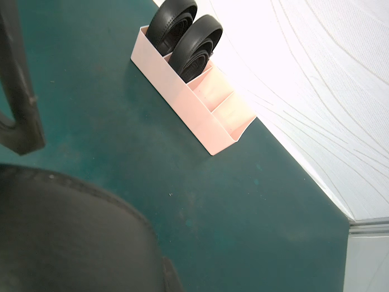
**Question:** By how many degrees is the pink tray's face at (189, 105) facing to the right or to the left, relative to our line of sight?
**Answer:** 29° to the left

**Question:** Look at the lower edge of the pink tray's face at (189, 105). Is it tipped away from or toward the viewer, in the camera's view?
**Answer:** away from the viewer

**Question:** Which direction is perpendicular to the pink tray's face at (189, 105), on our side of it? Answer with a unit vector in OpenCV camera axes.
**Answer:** x=-0.45, y=0.45, z=-0.77

